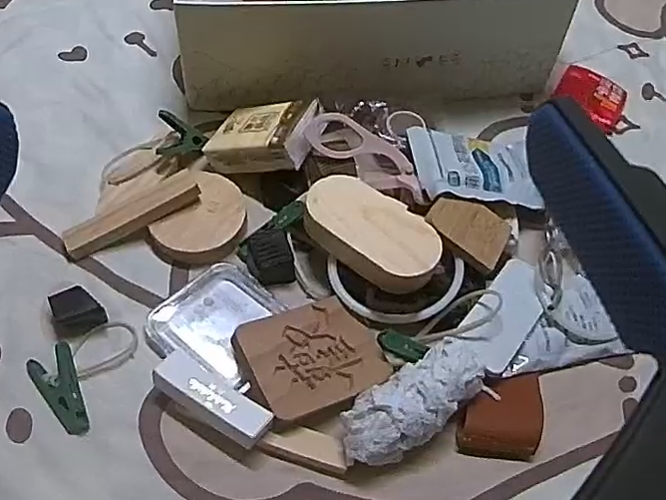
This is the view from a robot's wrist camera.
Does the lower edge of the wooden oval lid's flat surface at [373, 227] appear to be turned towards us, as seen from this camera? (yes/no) Yes.
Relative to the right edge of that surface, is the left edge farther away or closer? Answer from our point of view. Closer.
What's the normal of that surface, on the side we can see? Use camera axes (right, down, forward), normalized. [0.08, -0.52, -0.85]
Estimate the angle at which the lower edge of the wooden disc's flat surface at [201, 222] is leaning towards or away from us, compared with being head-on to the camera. 32 deg towards us.
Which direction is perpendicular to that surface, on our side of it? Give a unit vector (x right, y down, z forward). [0.05, -0.48, -0.87]
